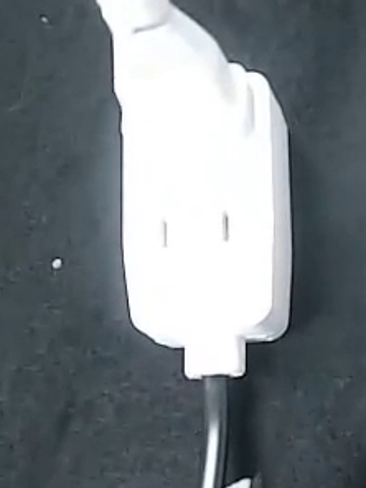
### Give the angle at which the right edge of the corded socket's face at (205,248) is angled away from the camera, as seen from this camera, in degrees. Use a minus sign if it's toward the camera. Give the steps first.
Normal (right, down, forward): x=-0.29, y=-0.22, z=-0.93
Result: -16

